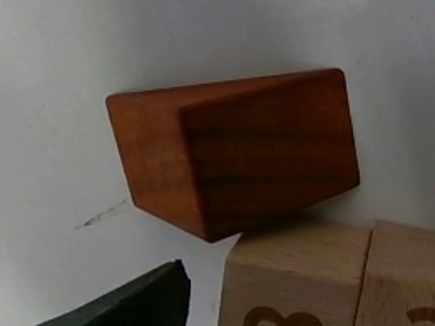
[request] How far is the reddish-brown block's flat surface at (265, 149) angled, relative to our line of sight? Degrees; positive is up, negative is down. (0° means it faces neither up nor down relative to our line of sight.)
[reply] -7
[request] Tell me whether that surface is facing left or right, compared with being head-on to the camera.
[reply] Right.
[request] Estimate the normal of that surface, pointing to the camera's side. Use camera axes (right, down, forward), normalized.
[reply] [0.44, 0.13, -0.89]
